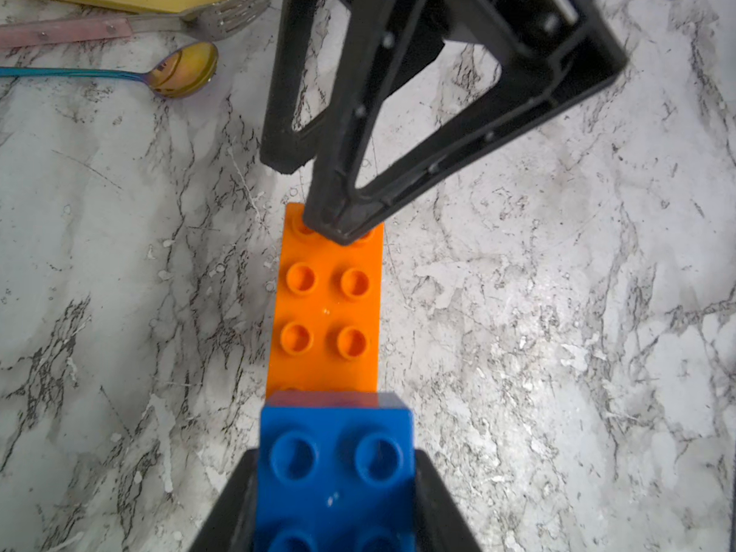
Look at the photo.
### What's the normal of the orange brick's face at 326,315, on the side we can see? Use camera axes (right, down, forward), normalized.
x=0.09, y=-0.30, z=-0.95

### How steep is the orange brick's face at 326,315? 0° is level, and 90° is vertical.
8 degrees.

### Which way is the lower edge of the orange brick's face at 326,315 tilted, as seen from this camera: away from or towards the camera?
Towards.

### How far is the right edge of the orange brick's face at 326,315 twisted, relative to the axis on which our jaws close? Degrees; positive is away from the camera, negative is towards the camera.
0

